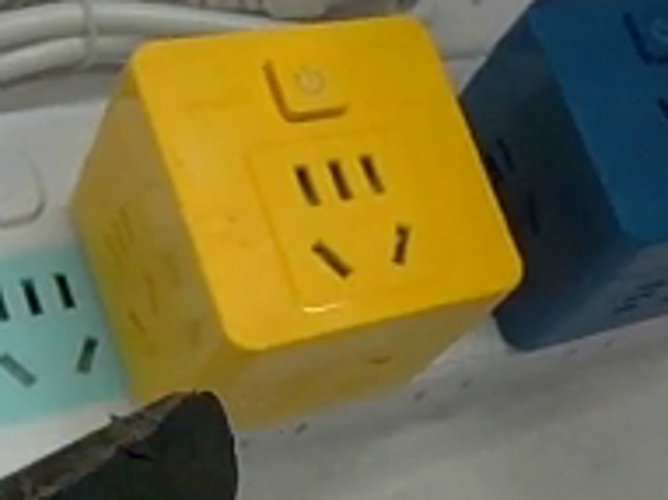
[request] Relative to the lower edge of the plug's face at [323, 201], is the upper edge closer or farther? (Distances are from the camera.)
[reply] Farther
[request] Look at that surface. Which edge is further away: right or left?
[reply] The right edge
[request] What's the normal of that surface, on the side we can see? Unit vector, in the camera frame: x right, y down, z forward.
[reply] [0.28, -0.40, -0.87]
